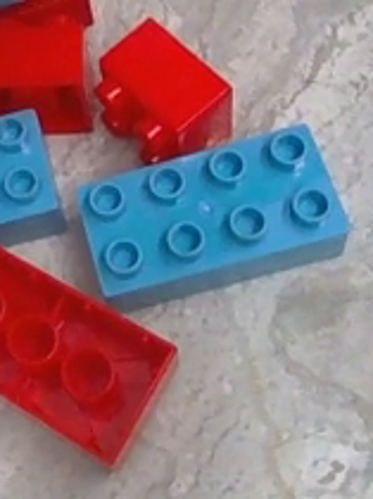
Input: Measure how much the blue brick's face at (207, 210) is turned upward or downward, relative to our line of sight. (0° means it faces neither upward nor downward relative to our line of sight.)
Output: upward by 21°
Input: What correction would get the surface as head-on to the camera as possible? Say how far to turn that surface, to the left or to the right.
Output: 0°
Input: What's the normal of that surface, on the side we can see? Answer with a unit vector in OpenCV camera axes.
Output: [-0.01, -0.31, -0.95]
